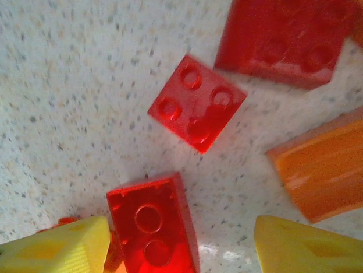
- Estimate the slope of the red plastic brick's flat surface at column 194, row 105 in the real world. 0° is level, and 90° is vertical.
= 3 degrees.
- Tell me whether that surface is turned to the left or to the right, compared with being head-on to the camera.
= Left.
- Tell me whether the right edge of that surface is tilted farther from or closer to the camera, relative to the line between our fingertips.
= Closer.
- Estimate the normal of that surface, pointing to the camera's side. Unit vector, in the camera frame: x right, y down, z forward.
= (-0.21, 0.00, -0.98)
